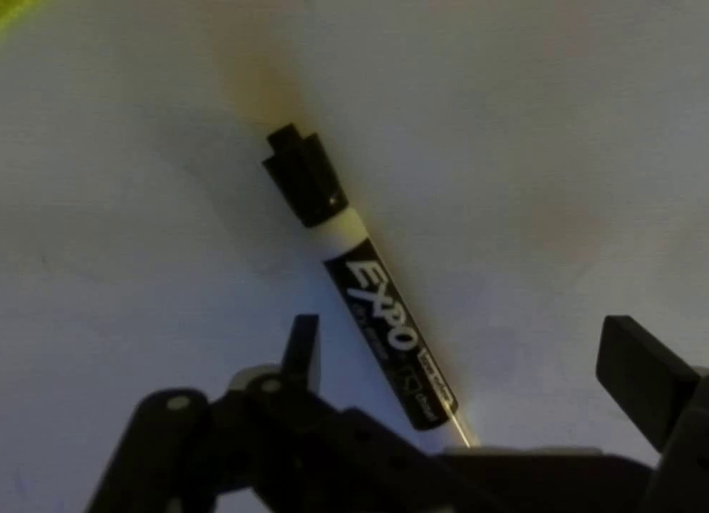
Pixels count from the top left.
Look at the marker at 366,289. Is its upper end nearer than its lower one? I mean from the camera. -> yes
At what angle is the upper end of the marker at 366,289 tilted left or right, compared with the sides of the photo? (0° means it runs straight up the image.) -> 28° left
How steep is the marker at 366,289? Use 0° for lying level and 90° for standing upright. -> 1°
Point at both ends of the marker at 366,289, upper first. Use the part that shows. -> 280,129 and 456,455
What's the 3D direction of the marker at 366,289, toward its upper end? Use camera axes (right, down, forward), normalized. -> [-0.46, -0.86, -0.22]
